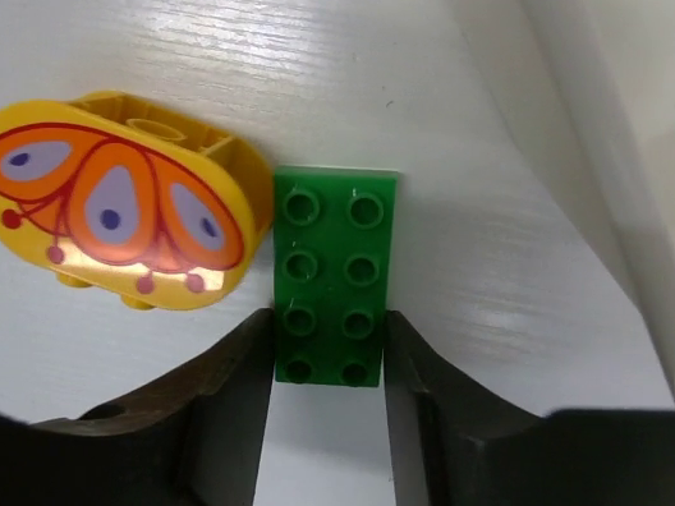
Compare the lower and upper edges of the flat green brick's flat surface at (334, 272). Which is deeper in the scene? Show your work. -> Normal (right, down, forward): x=-0.06, y=0.30, z=-0.95
Result: lower
